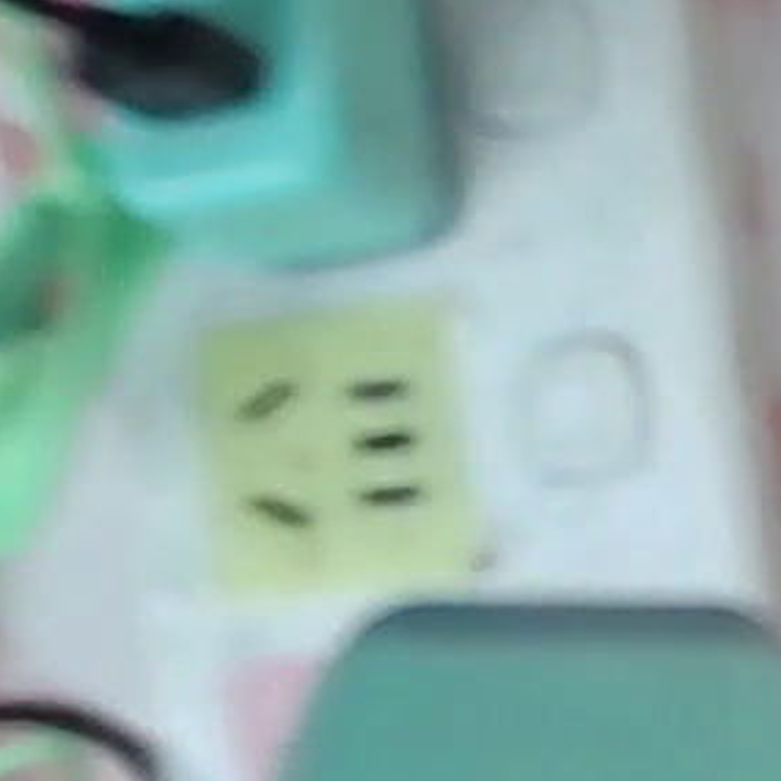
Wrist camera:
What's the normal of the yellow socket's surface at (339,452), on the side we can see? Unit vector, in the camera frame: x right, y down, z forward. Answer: (-0.32, -0.07, -0.95)
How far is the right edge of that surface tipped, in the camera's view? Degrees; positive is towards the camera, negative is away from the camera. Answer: 20
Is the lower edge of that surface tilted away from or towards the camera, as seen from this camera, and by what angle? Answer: Towards the camera by 2 degrees
